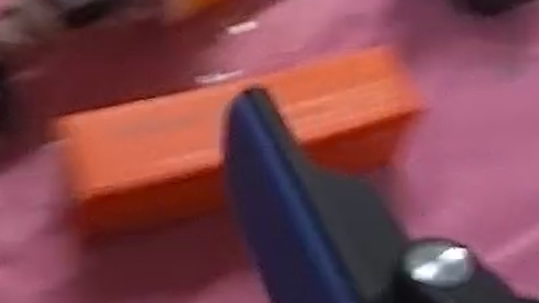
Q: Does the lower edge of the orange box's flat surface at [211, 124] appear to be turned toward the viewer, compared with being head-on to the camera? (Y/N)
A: Y
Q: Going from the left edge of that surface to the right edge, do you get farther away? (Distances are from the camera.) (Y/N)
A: Y
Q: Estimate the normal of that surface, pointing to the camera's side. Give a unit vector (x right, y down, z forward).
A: (0.17, -0.56, -0.81)
